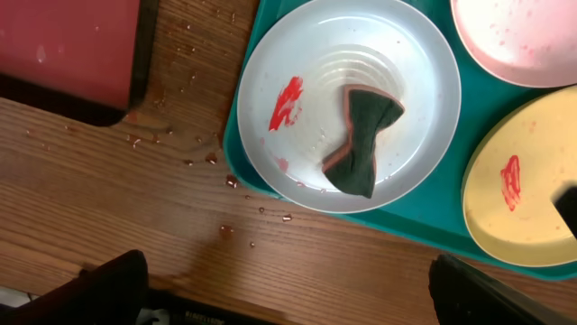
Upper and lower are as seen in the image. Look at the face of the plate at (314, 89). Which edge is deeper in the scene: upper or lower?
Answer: Lower.
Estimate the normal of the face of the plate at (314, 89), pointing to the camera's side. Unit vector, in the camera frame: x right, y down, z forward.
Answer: (-0.02, 0.37, -0.93)
